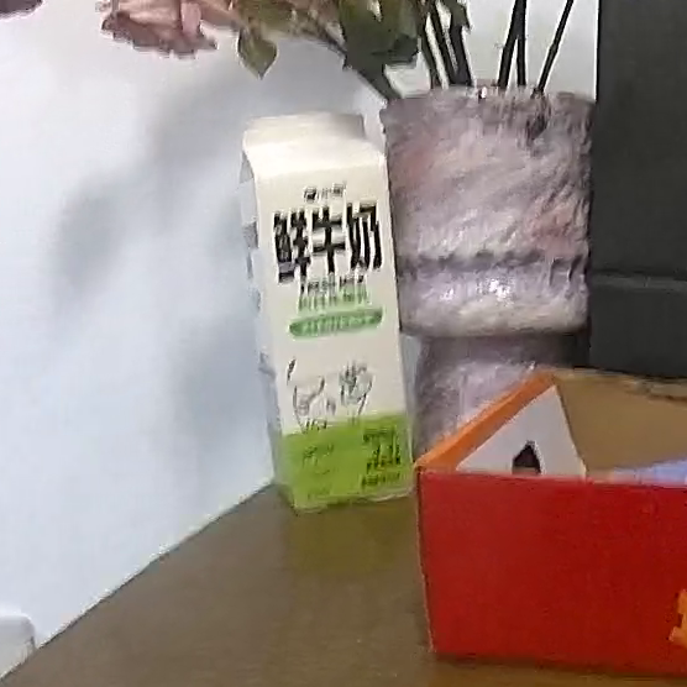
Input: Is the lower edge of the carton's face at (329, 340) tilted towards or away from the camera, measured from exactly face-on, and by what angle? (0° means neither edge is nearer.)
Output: Away from the camera by 4 deg
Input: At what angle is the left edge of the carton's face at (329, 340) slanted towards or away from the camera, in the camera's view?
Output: Towards the camera by 12 deg
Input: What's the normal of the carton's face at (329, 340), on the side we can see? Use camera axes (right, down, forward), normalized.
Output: x=0.22, y=0.06, z=-0.97
